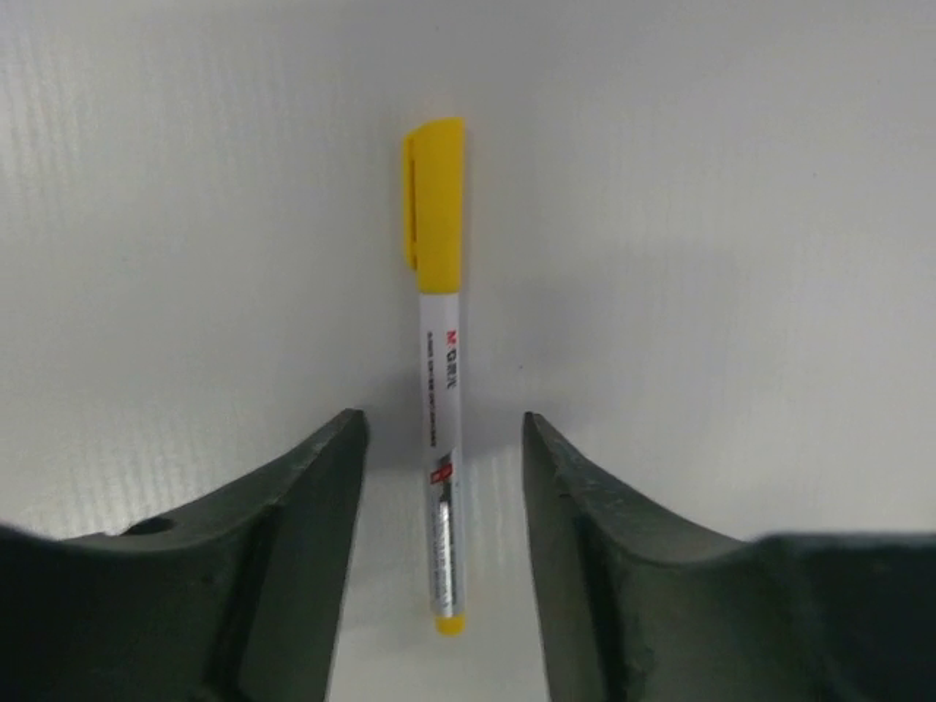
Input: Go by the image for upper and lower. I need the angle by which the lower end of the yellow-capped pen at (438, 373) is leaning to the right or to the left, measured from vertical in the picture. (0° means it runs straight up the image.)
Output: To the right by 2 degrees.
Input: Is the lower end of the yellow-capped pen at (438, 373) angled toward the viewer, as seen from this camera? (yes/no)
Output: No.
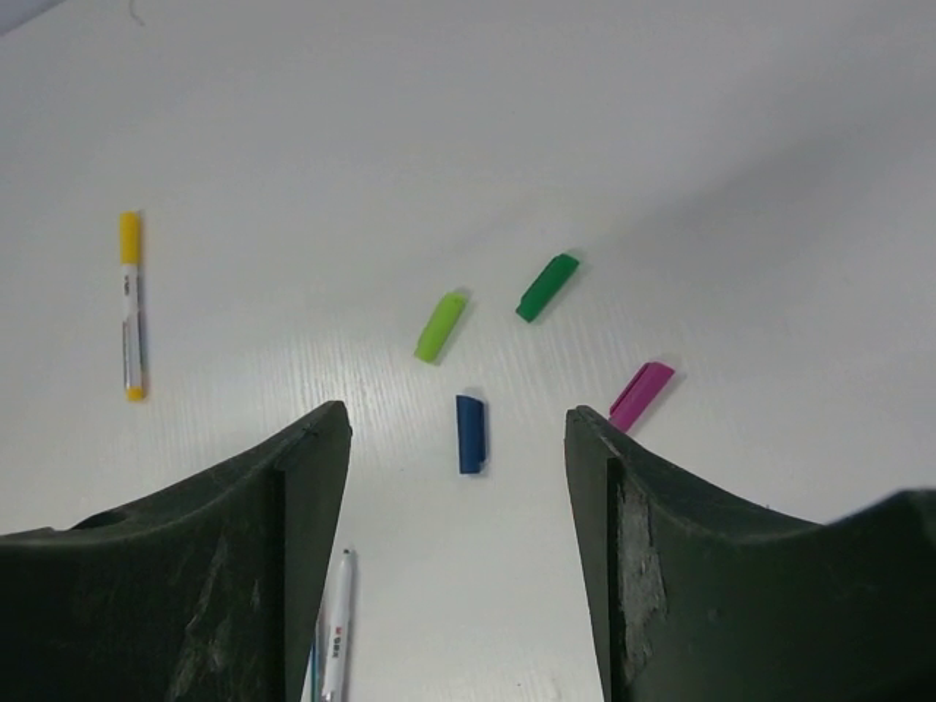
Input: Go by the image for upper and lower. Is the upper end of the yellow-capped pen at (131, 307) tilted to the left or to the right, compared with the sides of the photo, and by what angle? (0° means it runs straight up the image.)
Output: To the left by 1 degree.
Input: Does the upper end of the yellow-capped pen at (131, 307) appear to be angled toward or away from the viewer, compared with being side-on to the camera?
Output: Away from the viewer.
